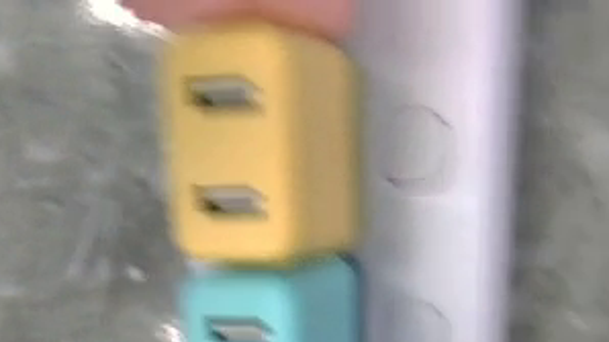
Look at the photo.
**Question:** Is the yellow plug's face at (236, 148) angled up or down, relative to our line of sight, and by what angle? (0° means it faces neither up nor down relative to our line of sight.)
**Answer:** 0 degrees

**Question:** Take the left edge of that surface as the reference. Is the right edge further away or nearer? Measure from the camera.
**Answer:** Nearer

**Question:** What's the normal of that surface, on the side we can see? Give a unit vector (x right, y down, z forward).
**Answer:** (-0.33, 0.01, -0.94)

